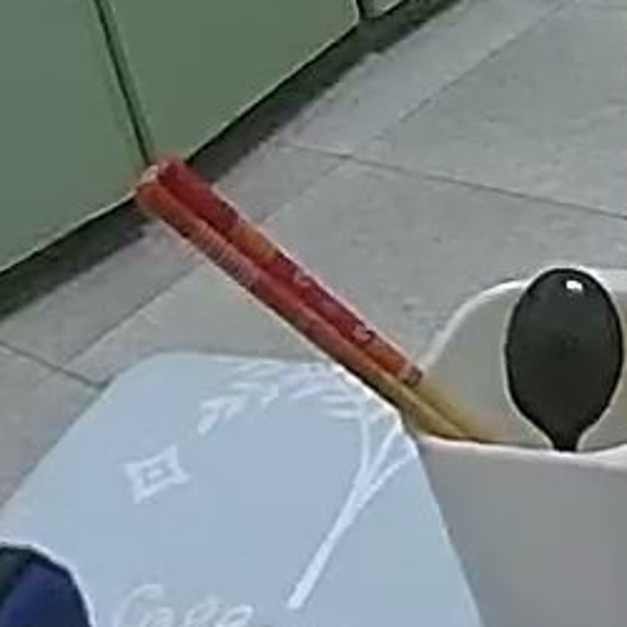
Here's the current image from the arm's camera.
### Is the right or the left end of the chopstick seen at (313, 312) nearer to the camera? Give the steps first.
Ends: right (482, 452); left (147, 168)
Axis, left to right (right, down, forward): (0.67, 0.56, 0.49)
Result: The left end

